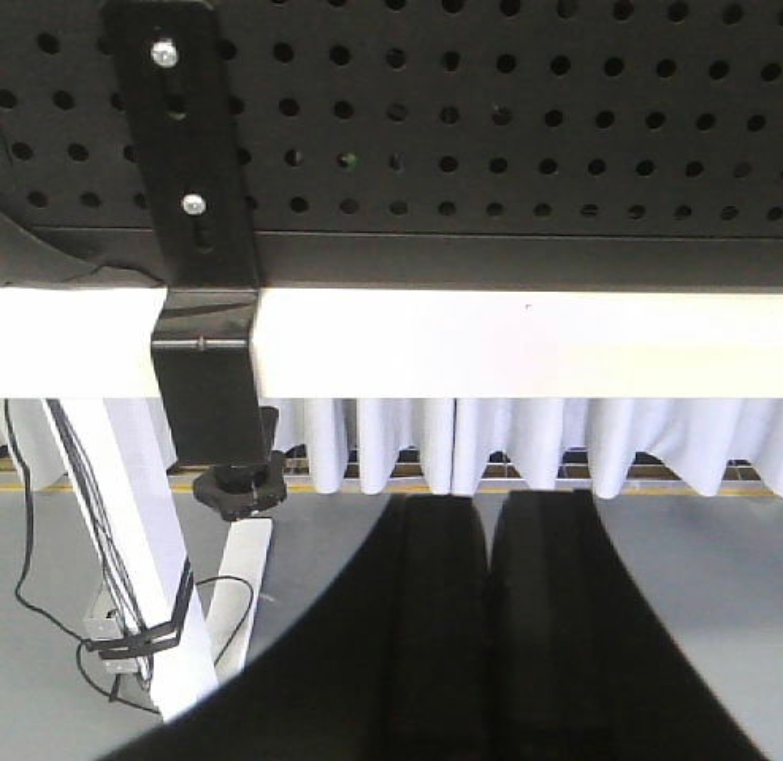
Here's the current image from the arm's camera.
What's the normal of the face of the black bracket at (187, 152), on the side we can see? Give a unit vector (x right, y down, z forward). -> x=-0.01, y=0.63, z=-0.78
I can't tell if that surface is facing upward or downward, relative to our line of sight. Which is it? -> Down.
